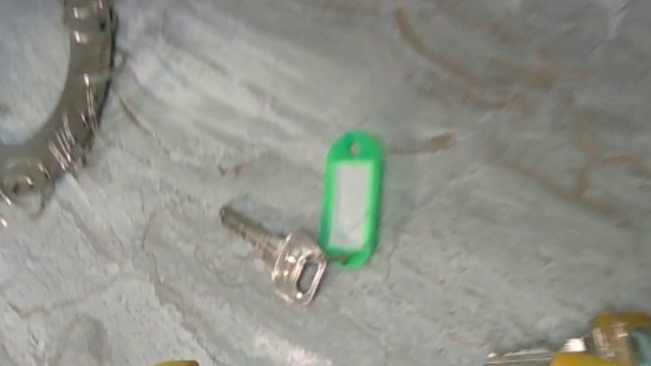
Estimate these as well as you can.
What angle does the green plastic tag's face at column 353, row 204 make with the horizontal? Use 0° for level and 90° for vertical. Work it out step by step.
Normal (right, down, forward): (-0.50, -0.08, -0.86)
Up: (-0.47, -0.06, -0.88)
Result: 3 degrees
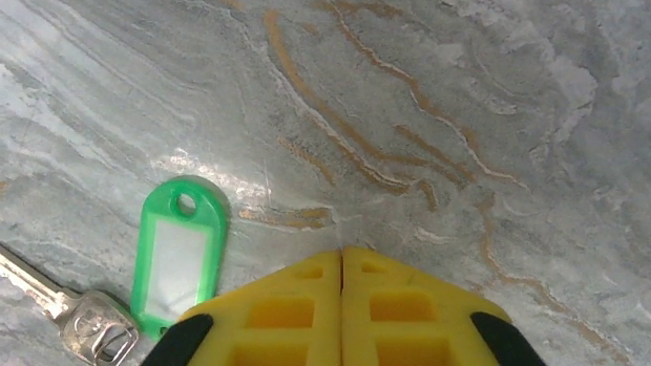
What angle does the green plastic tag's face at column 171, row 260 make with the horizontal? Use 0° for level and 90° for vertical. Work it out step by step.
Normal (right, down, forward): (-0.16, 0.35, -0.92)
Up: (-0.11, 0.38, -0.92)
Result: 4 degrees
